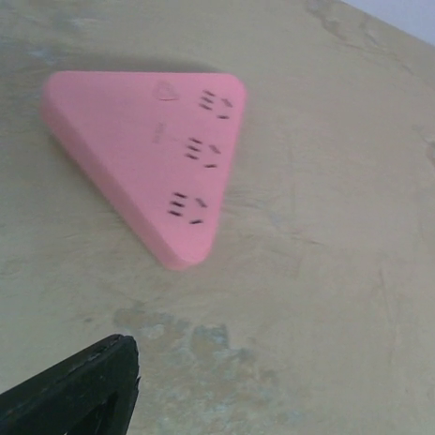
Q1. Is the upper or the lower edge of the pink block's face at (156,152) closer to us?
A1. the lower edge

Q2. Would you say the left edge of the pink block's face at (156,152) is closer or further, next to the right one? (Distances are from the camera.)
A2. closer

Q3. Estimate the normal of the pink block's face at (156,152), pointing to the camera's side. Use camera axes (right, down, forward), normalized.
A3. [0.42, -0.26, -0.87]

